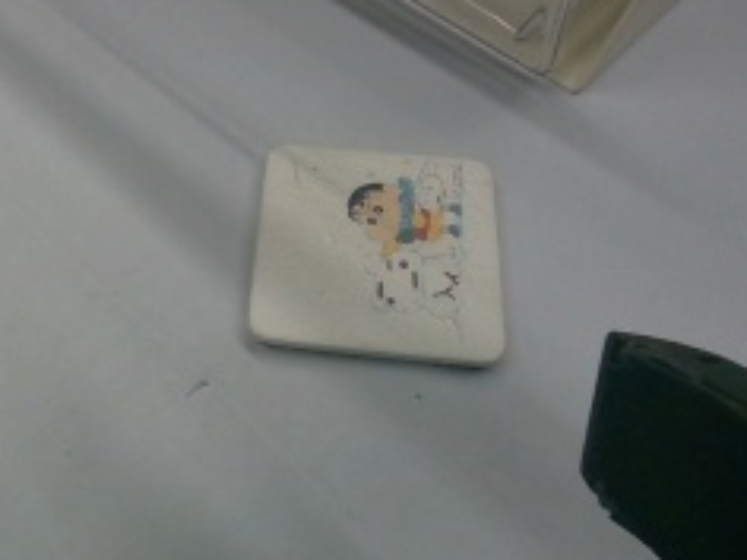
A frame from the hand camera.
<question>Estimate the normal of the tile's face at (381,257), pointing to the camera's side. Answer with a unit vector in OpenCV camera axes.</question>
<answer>[0.18, -0.50, -0.85]</answer>
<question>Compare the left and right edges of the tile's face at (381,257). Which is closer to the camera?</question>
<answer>the left edge</answer>
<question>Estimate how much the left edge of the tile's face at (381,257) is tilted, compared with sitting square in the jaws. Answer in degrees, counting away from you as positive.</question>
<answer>3</answer>
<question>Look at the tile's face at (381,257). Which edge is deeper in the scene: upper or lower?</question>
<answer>the upper edge</answer>
